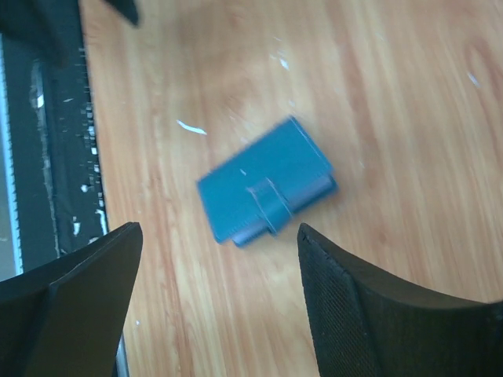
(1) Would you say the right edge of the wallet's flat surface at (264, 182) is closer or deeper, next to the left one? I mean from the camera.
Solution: Closer.
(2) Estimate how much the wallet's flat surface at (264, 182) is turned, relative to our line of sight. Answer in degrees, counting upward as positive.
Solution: 31
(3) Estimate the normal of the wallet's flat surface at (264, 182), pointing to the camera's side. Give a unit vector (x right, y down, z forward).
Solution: (-0.44, -0.46, -0.77)
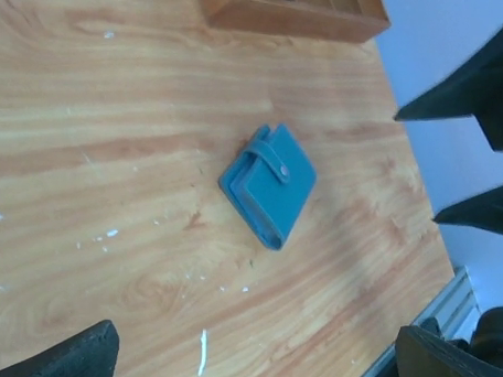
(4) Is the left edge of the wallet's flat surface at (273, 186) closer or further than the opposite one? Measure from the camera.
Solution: Closer.
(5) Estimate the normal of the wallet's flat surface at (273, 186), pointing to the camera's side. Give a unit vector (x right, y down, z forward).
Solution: (0.73, -0.30, -0.61)
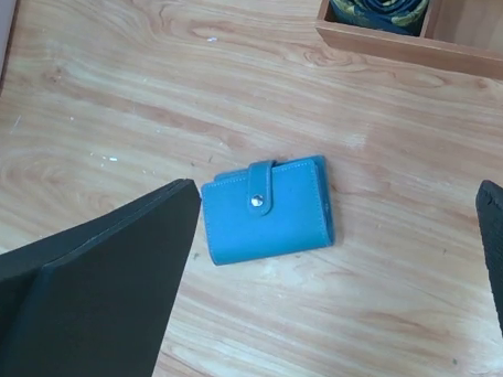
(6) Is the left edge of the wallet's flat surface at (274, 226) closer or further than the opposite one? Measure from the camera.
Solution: Further.
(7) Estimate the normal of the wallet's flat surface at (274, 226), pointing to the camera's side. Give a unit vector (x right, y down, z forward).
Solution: (-0.40, -0.06, -0.91)
